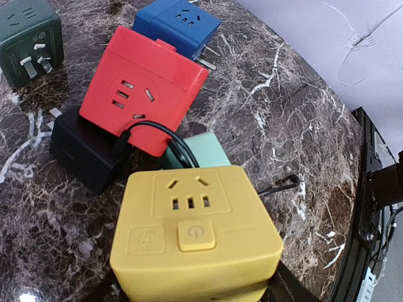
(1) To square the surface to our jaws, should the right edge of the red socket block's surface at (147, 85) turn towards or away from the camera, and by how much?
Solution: 0°
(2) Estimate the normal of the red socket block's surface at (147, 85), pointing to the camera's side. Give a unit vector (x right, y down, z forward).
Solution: (0.01, 0.35, -0.94)
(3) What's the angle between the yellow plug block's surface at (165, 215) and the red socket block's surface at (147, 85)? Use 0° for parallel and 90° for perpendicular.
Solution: 78°
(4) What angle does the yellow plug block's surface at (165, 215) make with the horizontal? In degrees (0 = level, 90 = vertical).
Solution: 40°
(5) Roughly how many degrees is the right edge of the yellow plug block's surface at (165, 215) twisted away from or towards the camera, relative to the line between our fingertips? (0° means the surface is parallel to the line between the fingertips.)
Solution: Away from the camera by 1°
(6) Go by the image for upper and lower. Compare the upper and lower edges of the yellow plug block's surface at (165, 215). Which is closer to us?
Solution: The lower edge
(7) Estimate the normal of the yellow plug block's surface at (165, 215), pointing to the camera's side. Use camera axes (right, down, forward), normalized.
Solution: (0.01, -0.84, -0.54)
